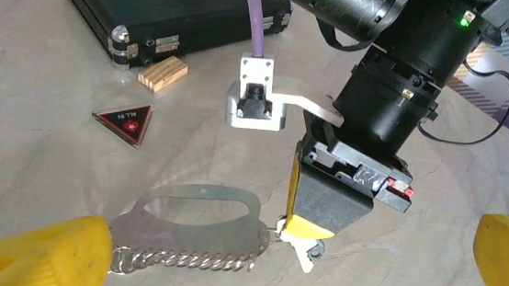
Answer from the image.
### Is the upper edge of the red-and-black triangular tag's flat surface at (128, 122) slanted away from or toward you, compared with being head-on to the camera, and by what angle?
away by 42 degrees

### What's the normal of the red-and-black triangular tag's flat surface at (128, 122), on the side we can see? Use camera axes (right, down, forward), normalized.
x=0.23, y=-0.63, z=-0.74

